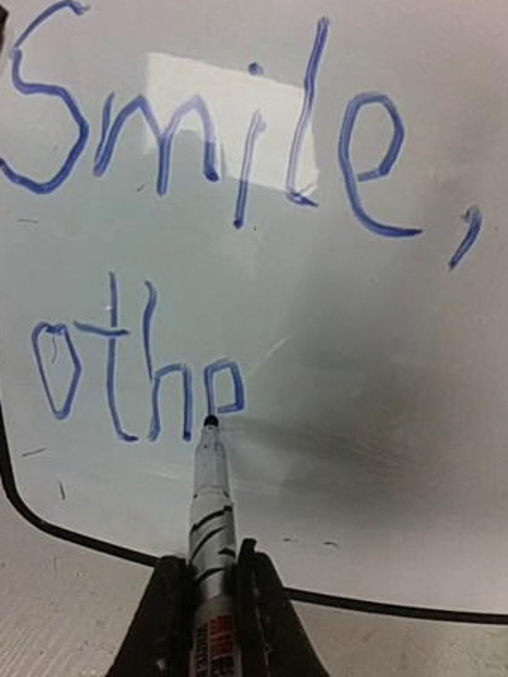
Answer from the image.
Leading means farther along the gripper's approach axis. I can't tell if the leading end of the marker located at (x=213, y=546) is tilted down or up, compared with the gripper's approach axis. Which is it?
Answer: down
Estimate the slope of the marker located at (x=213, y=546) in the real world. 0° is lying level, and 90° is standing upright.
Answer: 37 degrees
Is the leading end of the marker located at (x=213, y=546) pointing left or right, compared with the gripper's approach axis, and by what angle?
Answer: 0 degrees
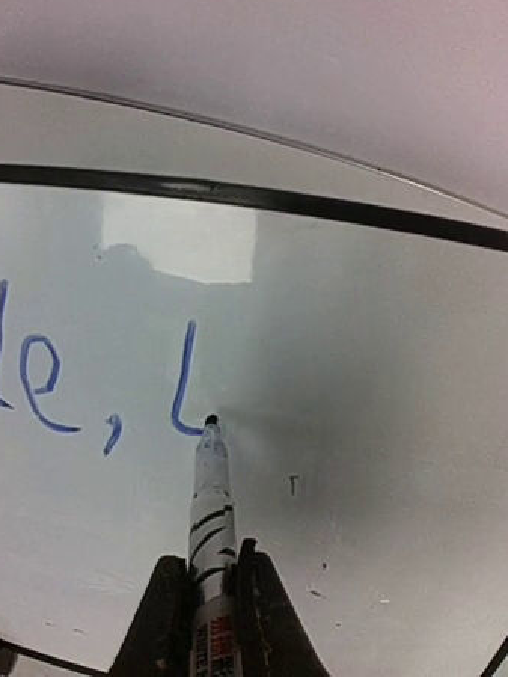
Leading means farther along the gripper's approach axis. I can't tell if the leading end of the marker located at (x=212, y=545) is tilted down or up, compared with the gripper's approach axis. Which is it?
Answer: down
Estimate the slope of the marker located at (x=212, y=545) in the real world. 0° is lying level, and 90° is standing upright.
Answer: 38 degrees
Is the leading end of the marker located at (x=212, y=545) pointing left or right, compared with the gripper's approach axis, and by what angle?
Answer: 0 degrees
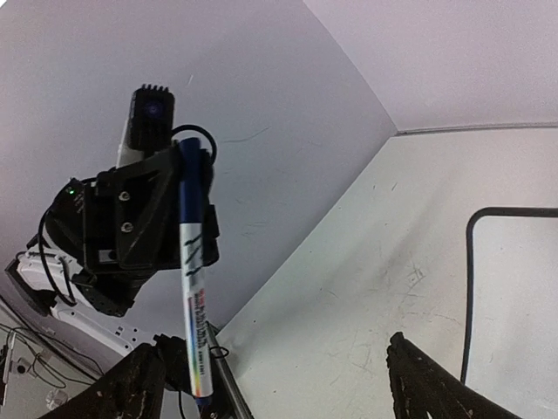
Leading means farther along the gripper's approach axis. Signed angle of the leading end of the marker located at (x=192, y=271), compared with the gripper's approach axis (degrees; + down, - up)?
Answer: -54
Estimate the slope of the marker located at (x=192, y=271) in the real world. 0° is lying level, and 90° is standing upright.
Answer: 40 degrees
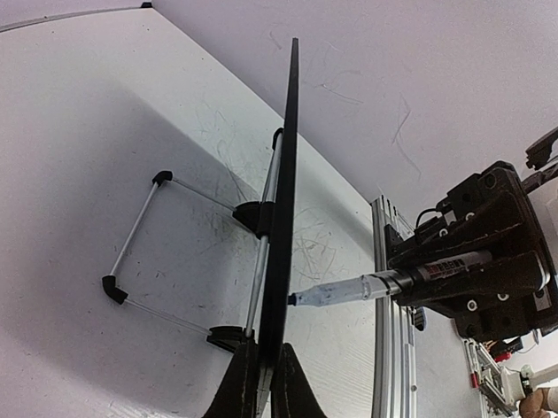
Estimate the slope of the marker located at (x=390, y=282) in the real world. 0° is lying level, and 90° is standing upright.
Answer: 29 degrees
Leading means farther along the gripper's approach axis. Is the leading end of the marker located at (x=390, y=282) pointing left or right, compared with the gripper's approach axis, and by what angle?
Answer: right by 75 degrees
